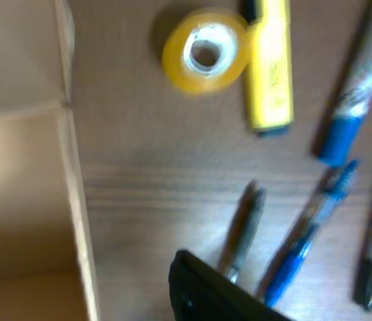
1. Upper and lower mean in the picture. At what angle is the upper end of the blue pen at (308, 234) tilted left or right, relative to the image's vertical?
right by 31°
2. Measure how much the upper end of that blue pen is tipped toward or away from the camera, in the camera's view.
0°
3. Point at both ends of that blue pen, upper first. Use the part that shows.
(353, 159) and (265, 304)
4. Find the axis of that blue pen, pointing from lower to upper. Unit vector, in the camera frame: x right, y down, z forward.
(0.45, -0.89, 0.04)
